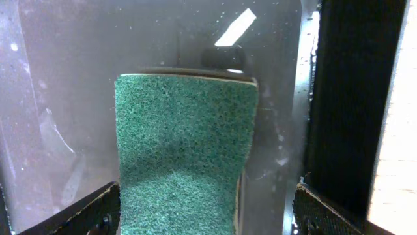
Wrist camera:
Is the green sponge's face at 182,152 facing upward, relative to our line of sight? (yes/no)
no
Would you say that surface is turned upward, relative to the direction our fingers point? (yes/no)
yes
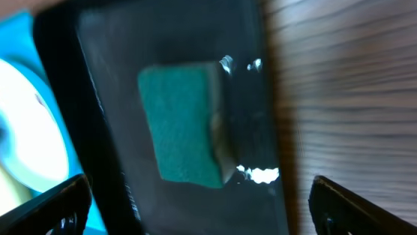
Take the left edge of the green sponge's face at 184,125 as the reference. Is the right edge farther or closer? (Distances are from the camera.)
closer
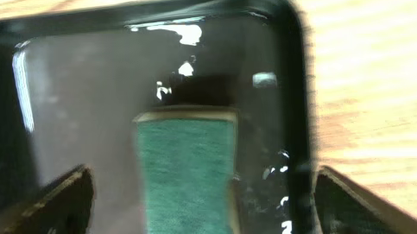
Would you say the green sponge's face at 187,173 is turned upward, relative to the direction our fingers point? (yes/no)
yes
